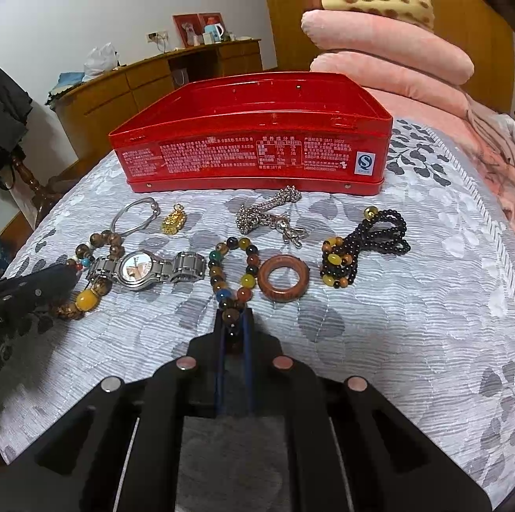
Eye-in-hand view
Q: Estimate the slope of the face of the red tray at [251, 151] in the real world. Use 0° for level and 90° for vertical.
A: 89 degrees
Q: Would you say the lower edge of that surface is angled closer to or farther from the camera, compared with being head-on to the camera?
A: Farther from the camera
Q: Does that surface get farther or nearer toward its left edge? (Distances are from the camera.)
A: Farther
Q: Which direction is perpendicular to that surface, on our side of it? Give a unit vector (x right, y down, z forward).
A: x=-0.16, y=0.76, z=-0.63
